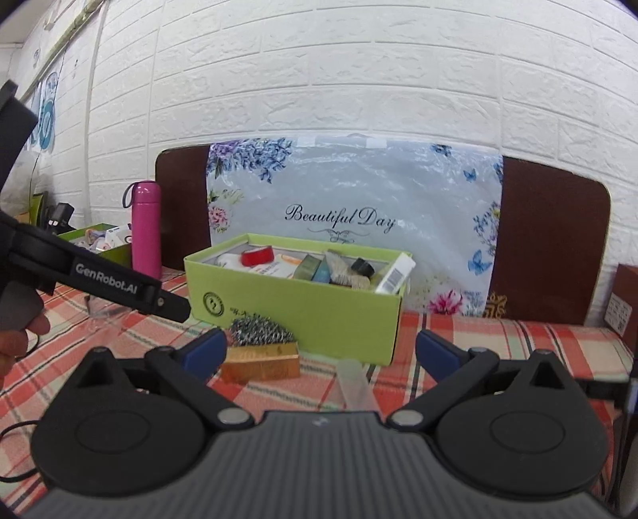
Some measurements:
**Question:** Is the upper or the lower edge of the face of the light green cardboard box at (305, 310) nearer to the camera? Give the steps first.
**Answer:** Normal (right, down, forward): [-0.35, 0.31, -0.88]
Result: Upper.

